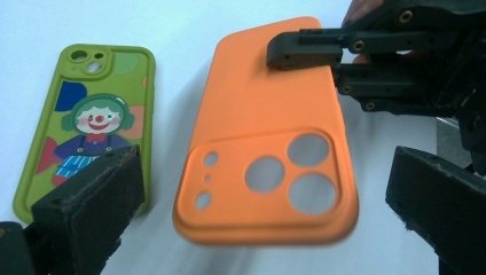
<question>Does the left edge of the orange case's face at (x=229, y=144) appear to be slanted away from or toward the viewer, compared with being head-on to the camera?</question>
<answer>Away</answer>
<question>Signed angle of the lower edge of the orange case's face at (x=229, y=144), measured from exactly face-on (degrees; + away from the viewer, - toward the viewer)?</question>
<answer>-37</answer>
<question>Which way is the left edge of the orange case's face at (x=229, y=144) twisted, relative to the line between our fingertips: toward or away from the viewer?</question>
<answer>Away</answer>
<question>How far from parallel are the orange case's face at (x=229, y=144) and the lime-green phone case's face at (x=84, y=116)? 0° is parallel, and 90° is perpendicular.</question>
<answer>29 deg</answer>
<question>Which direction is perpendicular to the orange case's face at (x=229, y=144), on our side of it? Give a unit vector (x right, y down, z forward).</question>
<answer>x=-0.29, y=-0.60, z=-0.75</answer>
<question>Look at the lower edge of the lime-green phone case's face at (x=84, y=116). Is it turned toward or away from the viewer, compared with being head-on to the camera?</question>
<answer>Toward</answer>
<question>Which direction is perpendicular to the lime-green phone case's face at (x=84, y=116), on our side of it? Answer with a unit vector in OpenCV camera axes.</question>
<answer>x=0.19, y=-0.50, z=-0.84</answer>
